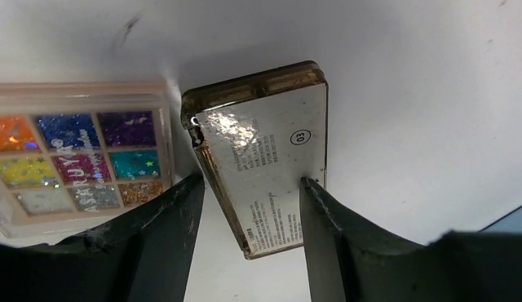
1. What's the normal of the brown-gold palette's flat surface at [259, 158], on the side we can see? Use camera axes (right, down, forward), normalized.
[0.20, 0.71, -0.67]
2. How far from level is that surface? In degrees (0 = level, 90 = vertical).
2°
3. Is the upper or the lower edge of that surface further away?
lower
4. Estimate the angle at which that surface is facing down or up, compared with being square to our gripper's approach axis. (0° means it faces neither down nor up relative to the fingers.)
4° up
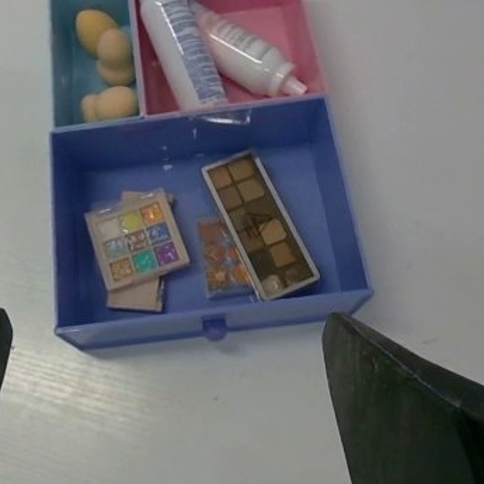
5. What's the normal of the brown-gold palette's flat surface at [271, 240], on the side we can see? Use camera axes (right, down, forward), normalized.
[0.06, -0.36, -0.93]
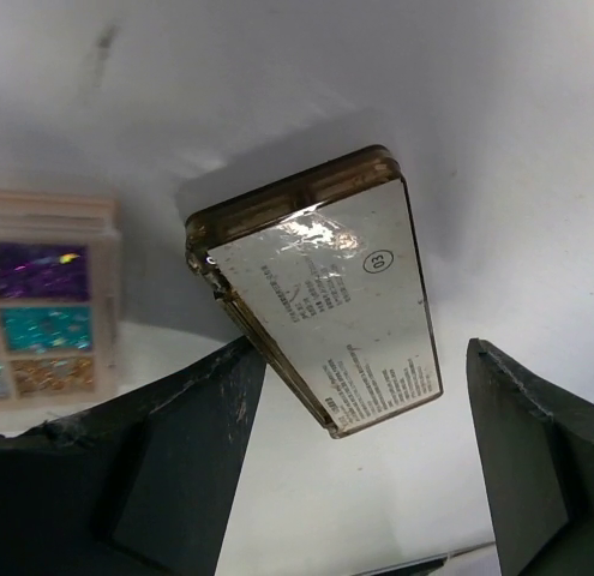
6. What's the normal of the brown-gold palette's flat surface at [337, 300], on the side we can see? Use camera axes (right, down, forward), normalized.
[0.24, 0.69, -0.68]
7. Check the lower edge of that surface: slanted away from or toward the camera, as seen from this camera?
away
